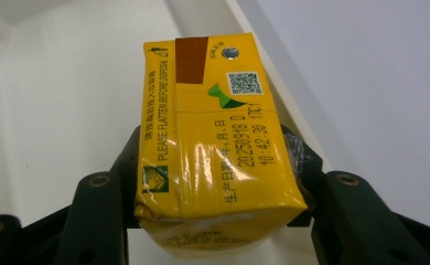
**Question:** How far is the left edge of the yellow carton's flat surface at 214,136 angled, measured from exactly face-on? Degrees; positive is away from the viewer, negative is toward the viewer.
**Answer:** -1

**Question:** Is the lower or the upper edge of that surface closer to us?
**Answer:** lower

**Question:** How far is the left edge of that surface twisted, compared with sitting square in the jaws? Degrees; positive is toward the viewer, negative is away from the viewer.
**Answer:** -4

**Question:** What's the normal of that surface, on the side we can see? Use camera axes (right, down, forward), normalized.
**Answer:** x=0.01, y=-0.46, z=-0.89

